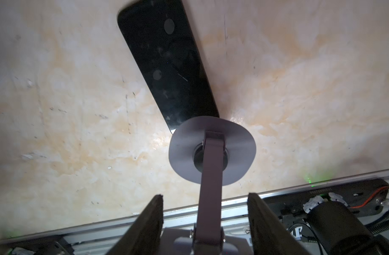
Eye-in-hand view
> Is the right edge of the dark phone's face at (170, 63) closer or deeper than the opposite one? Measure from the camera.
closer
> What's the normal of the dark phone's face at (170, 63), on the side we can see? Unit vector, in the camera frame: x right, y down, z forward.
(-0.08, 0.43, -0.90)
